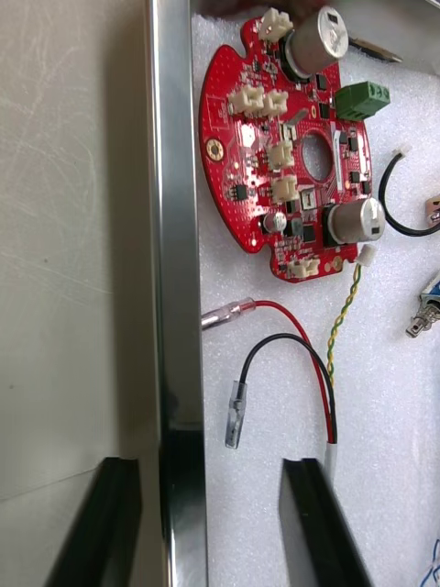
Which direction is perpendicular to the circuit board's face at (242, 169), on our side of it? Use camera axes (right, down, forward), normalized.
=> x=0.52, y=0.02, z=-0.85
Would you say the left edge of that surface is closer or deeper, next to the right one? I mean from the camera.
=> closer
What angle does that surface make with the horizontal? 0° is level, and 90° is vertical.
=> 1 degree
